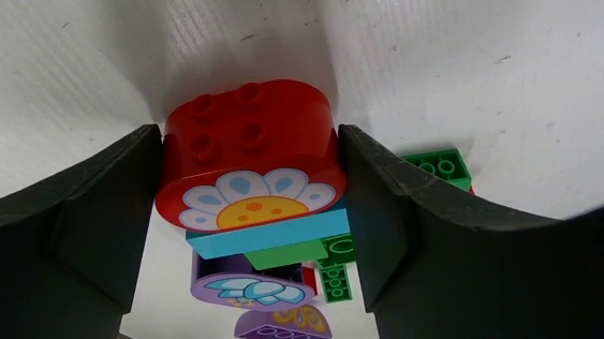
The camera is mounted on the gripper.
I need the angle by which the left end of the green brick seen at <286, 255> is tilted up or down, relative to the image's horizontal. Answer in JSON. {"direction": "down", "degrees": 11}
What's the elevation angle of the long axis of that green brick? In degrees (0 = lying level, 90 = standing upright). 1 degree
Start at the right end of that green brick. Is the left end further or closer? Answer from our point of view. further
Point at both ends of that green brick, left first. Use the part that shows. <247, 262> and <326, 248>
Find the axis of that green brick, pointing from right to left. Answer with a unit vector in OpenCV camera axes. x=-0.97, y=0.21, z=0.09
